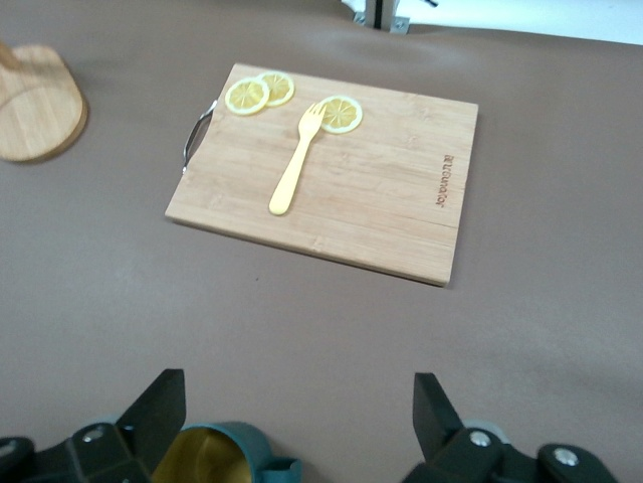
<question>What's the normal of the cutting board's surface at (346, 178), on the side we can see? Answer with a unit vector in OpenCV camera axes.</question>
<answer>x=-0.07, y=-0.38, z=-0.92</answer>
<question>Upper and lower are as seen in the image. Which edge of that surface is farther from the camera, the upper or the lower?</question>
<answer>the upper edge</answer>
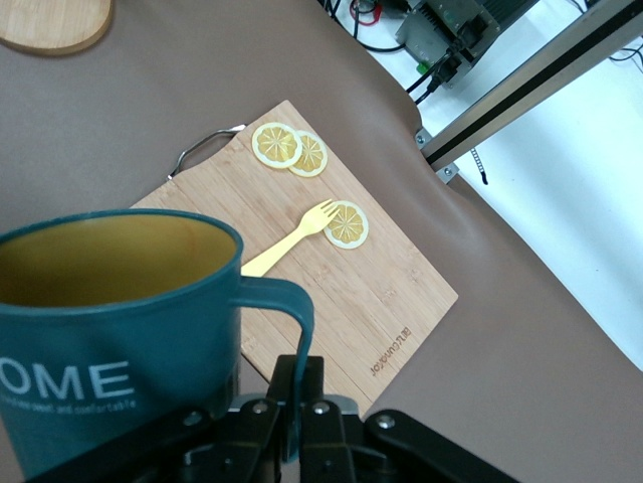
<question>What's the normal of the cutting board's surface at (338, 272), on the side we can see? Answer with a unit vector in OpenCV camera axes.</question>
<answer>x=0.31, y=-0.22, z=-0.92</answer>
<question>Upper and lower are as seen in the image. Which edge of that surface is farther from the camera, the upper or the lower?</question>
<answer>the upper edge</answer>
